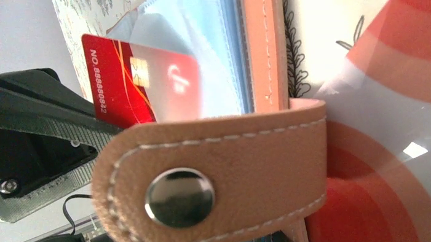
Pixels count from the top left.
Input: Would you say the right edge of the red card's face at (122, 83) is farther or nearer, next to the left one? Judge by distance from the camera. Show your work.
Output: Normal (right, down, forward): [-0.22, 0.34, -0.92]
Result: Nearer
